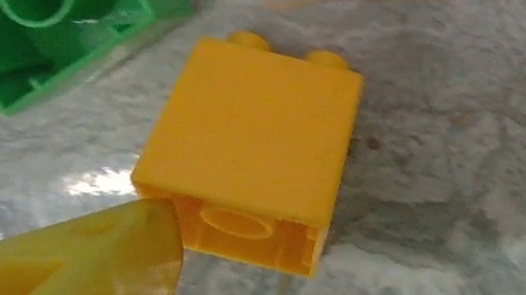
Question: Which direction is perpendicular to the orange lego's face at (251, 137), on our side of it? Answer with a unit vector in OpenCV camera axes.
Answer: (-0.08, -0.36, -0.93)

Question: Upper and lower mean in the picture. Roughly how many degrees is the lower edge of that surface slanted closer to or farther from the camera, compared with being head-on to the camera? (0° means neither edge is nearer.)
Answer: closer to the camera by 22°

